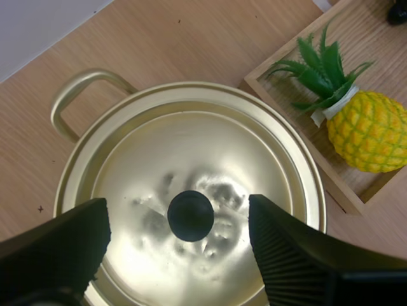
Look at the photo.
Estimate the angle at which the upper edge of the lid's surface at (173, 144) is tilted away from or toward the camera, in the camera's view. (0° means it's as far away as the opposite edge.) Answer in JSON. {"direction": "away", "degrees": 11}
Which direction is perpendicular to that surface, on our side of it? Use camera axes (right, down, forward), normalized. [0.00, -0.15, -0.99]
